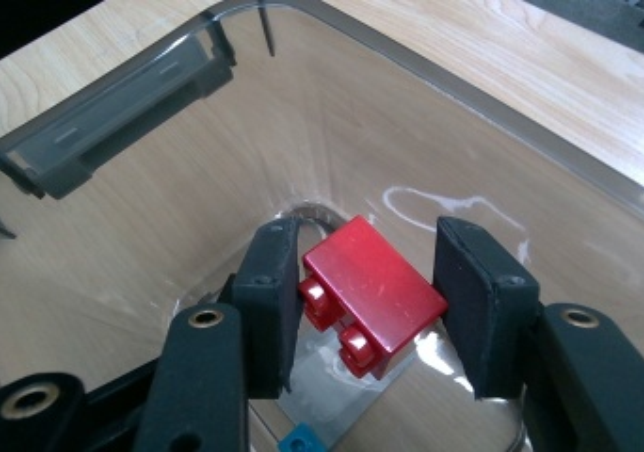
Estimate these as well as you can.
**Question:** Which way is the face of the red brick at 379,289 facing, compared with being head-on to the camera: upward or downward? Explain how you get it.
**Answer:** Normal (right, down, forward): (0.02, -0.56, -0.83)
Result: up

